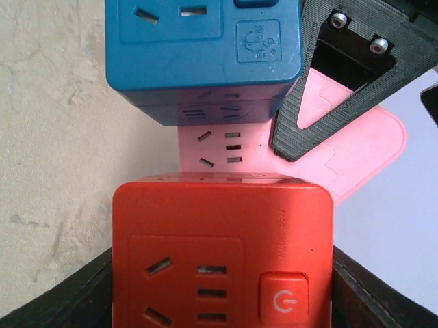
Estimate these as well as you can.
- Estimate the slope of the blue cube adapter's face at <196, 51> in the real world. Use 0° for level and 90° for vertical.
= 50 degrees
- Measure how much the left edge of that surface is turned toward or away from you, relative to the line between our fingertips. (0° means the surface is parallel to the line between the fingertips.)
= Away from me by 3 degrees
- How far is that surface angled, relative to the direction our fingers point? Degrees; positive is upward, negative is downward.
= 25
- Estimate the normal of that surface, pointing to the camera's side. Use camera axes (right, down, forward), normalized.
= (-0.07, 0.02, -1.00)
